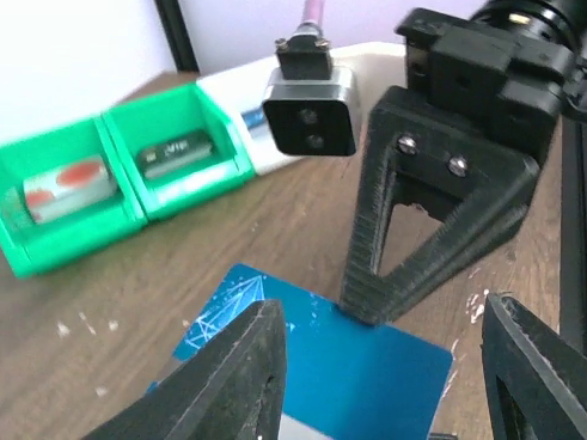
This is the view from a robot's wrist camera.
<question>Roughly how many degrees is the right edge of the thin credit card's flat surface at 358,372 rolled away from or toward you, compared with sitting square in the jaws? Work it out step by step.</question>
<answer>Normal (right, down, forward): (-0.20, -0.54, -0.82)
Line between the fingertips: (0.98, 0.00, -0.19)
Result: toward me by 2 degrees</answer>
